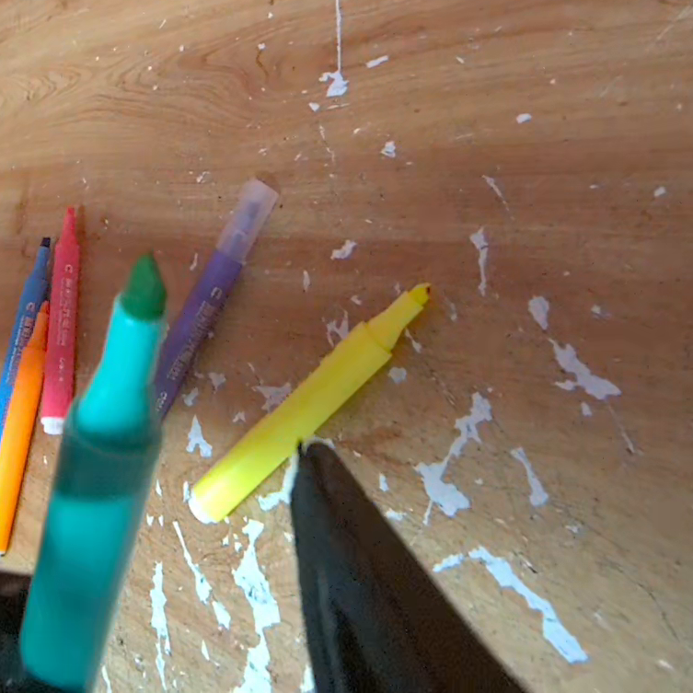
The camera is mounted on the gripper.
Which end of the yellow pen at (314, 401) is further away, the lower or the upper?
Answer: The lower end.
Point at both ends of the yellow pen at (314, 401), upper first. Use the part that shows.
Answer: (428, 286) and (197, 519)
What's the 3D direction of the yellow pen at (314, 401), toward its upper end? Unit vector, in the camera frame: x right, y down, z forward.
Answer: x=0.71, y=-0.68, z=-0.21
